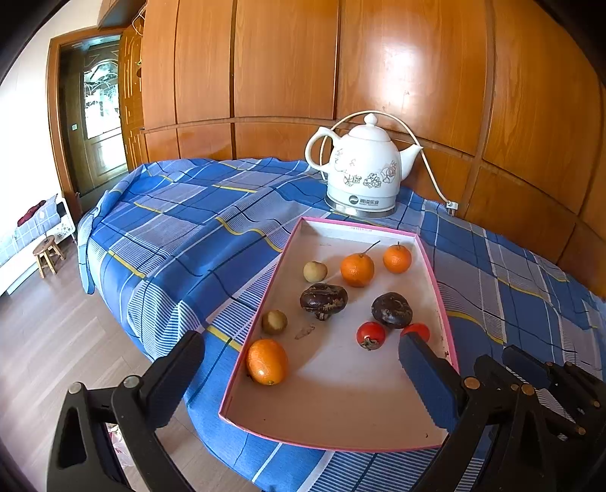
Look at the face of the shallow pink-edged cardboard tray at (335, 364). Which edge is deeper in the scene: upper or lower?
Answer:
Upper
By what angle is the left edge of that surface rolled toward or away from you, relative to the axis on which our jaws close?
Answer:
1° toward
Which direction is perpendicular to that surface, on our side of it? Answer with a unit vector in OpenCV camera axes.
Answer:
x=0.04, y=-0.82, z=-0.57
